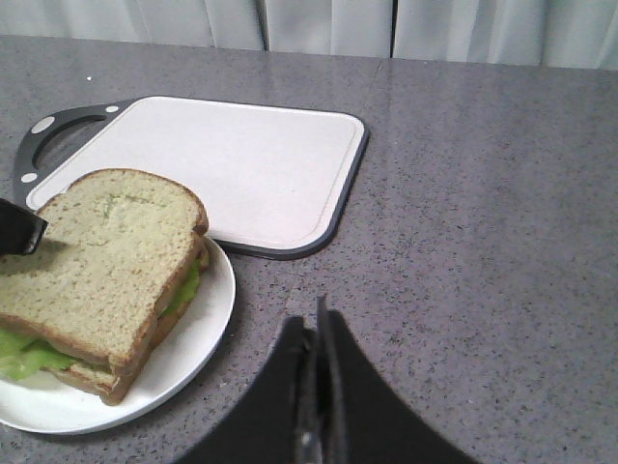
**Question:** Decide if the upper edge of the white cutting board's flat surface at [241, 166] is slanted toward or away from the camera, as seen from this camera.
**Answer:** away from the camera

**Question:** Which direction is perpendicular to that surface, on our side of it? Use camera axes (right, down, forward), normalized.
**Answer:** [-0.05, -0.74, -0.67]

